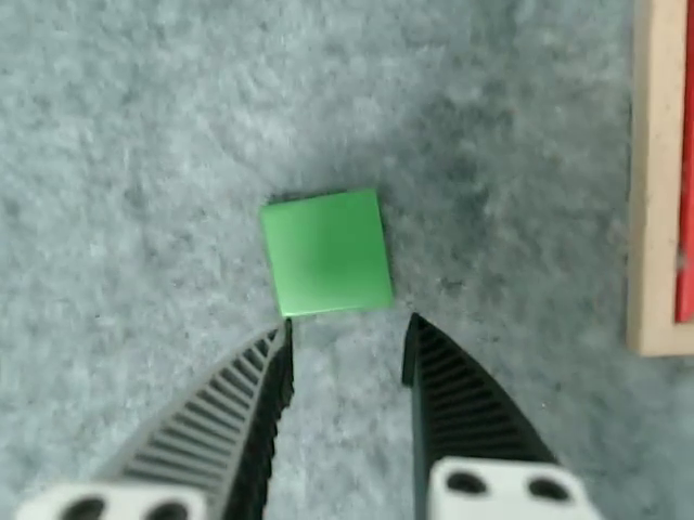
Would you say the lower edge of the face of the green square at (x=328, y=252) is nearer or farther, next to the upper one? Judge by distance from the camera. Farther
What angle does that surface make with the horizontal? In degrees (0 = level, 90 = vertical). 2°
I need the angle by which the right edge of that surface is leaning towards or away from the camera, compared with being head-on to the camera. 7° towards
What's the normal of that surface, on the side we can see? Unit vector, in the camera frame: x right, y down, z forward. x=-0.08, y=0.16, z=-0.98
